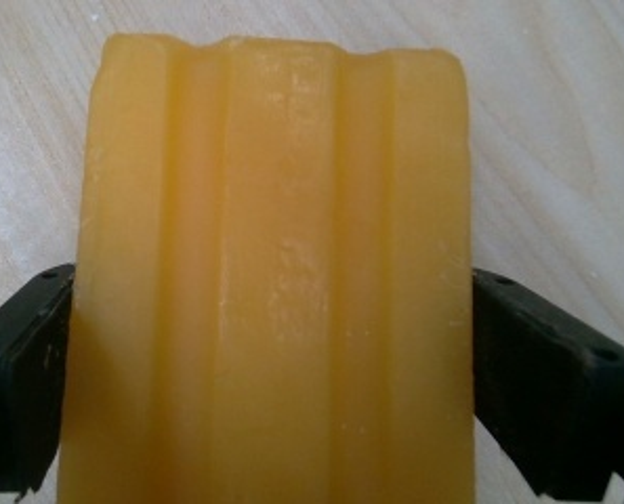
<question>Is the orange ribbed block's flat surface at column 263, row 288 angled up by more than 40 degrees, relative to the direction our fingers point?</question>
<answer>nope</answer>
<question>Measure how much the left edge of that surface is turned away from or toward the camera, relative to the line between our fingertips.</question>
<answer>1 degree away from the camera</answer>
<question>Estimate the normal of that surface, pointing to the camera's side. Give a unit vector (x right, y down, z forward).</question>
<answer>(0.19, -0.14, -0.97)</answer>
